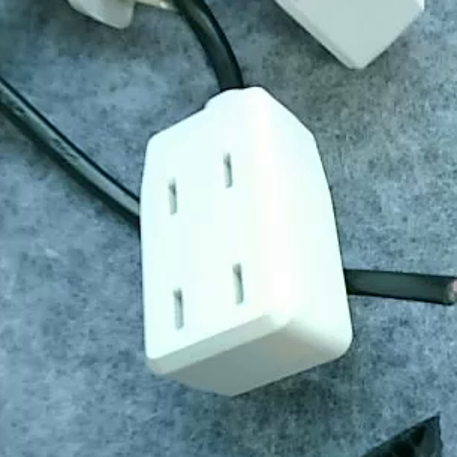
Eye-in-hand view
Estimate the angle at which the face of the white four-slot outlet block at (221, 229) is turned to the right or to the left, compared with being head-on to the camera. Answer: Left by 36 degrees.
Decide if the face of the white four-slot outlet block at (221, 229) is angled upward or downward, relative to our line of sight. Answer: Up.
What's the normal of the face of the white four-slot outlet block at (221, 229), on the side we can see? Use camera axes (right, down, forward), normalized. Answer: [-0.55, -0.34, -0.77]
